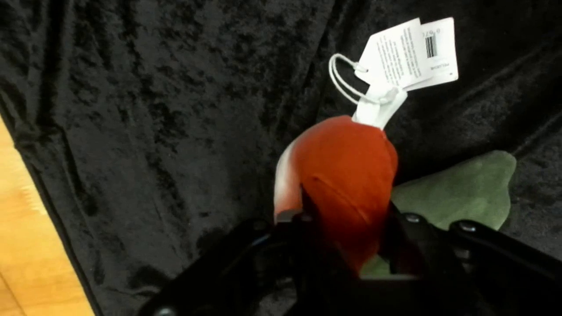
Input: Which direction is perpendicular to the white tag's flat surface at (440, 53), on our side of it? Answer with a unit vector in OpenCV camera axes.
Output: [-0.08, 0.31, -0.95]
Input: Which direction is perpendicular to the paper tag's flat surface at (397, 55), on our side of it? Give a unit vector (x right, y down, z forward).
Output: [-0.07, 0.32, -0.94]
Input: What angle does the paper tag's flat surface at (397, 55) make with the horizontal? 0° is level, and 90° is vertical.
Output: 0 degrees.
